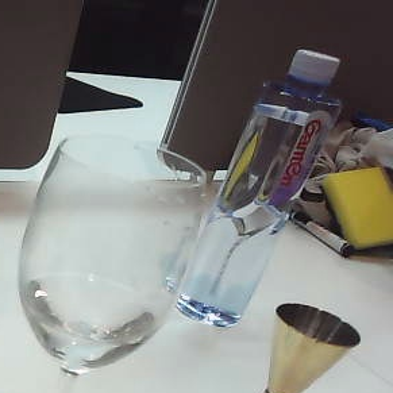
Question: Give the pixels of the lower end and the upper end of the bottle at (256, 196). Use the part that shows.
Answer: (202, 321) and (317, 52)

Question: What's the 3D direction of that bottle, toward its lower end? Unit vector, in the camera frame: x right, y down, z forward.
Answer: [-0.30, 0.91, 0.29]

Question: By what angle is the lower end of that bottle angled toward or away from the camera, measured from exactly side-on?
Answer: 16 deg away

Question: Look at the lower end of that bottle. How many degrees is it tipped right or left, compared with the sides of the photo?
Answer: 23 deg left

